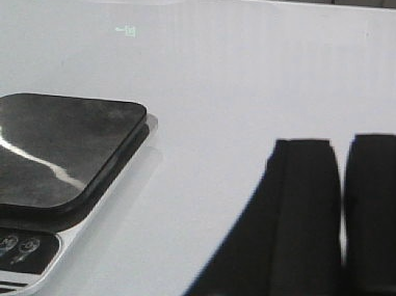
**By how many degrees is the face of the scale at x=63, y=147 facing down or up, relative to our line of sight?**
58° up

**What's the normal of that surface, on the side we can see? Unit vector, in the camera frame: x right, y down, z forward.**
[-0.06, -0.83, -0.56]

